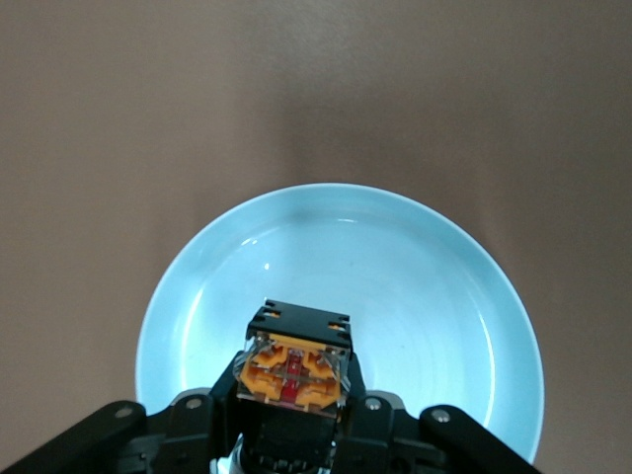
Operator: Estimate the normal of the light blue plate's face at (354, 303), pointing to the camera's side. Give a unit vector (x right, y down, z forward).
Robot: [-0.11, 0.04, -0.99]
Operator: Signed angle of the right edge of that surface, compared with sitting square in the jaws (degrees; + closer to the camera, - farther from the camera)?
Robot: 6
